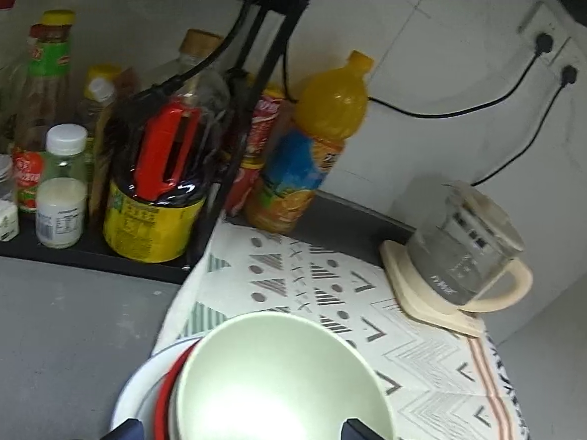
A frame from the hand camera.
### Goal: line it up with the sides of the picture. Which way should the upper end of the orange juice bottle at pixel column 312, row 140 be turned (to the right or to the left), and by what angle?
turn it 29 degrees to the left

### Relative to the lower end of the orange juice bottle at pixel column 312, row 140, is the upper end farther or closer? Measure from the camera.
closer

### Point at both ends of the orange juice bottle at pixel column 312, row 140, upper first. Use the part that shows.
column 362, row 53 and column 264, row 230

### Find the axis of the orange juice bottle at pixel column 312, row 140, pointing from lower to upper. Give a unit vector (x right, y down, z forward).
[0.45, -0.78, -0.43]

